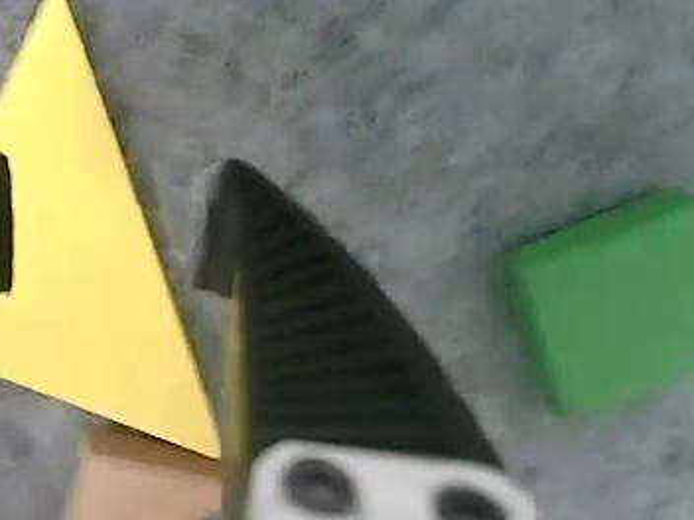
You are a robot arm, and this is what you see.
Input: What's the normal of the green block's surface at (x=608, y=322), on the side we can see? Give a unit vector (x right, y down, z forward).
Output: x=0.28, y=0.41, z=-0.87
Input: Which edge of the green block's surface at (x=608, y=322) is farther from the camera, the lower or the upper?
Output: The lower edge
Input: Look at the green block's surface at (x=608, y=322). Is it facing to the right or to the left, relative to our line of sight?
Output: To the right
